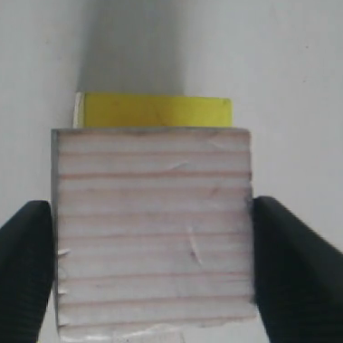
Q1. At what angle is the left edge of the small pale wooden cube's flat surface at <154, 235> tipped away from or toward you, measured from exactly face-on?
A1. toward by 12°

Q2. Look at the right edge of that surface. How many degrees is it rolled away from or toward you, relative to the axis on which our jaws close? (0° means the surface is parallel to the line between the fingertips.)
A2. away by 10°

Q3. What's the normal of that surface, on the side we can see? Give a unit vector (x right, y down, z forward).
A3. x=0.25, y=0.03, z=-0.97

